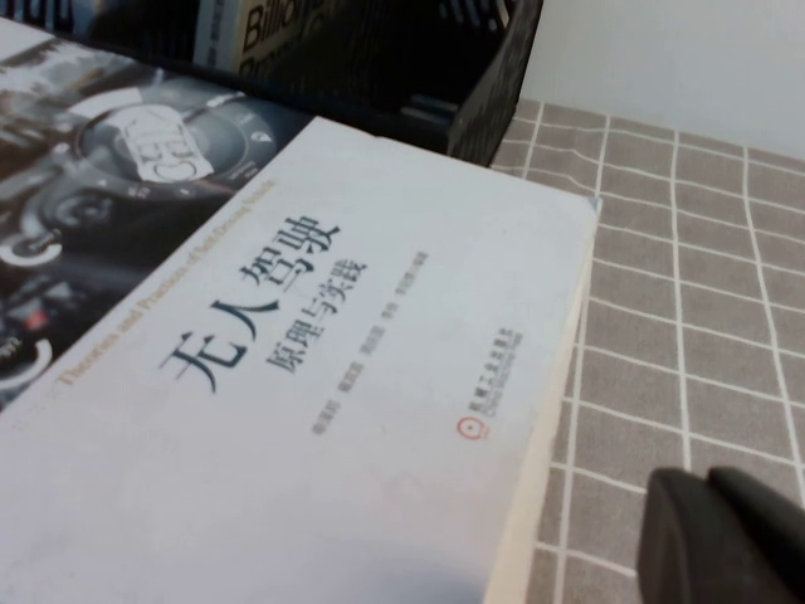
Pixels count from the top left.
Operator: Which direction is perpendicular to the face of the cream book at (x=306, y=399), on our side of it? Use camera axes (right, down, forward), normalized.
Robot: (0.13, -0.76, -0.64)
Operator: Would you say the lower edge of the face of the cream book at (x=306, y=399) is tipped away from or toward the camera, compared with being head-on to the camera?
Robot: toward
